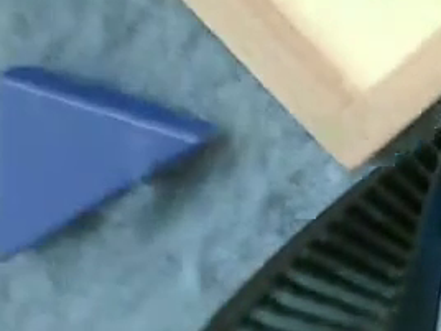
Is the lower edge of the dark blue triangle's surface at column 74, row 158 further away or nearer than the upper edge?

Further away.

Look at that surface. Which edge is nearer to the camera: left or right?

Right.

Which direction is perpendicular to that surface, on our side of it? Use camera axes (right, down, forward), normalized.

x=-0.51, y=0.36, z=-0.78

